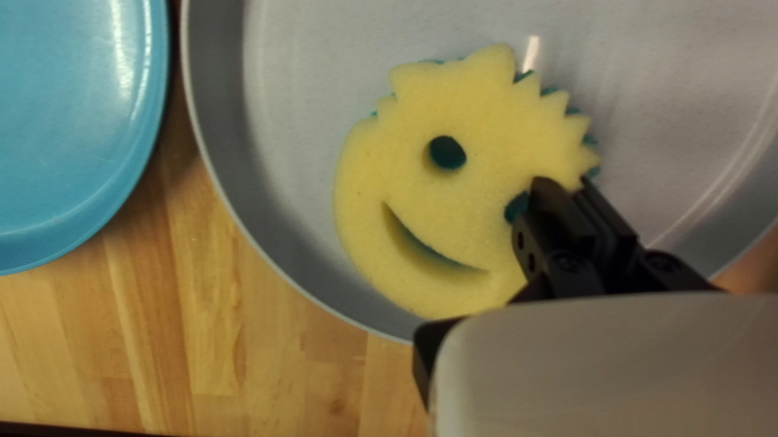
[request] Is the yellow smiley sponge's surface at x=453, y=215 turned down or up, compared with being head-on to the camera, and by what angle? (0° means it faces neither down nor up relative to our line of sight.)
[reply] Down by 17°
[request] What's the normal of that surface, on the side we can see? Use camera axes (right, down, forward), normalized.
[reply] [-0.19, 0.30, -0.93]
